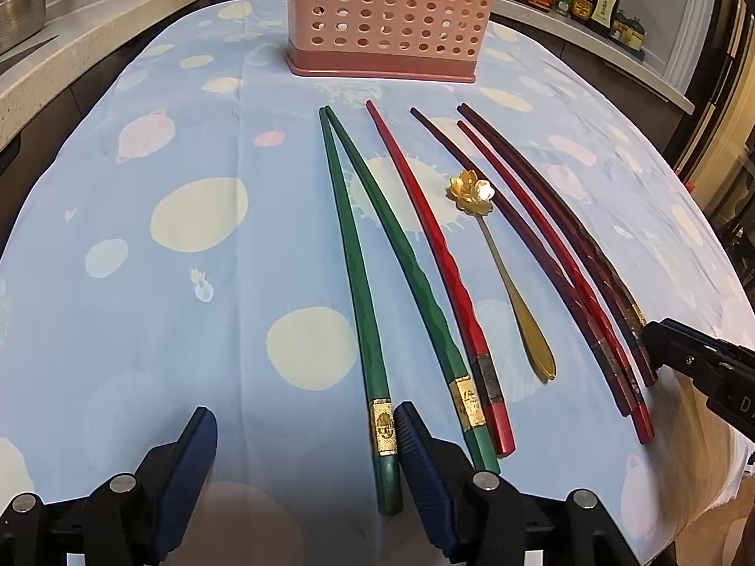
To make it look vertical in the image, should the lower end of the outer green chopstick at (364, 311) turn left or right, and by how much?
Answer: turn it left by 10°
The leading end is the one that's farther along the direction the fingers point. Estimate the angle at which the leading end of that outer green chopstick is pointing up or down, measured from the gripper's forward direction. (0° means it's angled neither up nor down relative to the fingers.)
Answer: up by 44°
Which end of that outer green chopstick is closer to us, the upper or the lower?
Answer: the lower end
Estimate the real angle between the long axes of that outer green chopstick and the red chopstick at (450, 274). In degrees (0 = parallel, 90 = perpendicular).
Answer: 3°
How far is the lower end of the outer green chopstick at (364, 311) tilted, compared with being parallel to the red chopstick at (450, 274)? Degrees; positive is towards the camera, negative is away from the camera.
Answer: 1
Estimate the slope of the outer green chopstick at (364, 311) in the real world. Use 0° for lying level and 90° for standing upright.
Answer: 1°
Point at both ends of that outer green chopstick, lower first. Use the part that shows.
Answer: (393, 515) and (320, 109)
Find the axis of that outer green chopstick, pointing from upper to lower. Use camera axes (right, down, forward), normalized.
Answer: (0.18, 0.81, -0.55)
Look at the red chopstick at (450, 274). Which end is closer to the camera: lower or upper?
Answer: the lower end
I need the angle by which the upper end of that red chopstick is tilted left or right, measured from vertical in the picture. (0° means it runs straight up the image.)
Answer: left by 21°
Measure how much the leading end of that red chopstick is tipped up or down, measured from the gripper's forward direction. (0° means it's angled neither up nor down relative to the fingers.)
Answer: up by 45°
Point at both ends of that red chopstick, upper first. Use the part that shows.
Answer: (366, 101) and (505, 456)
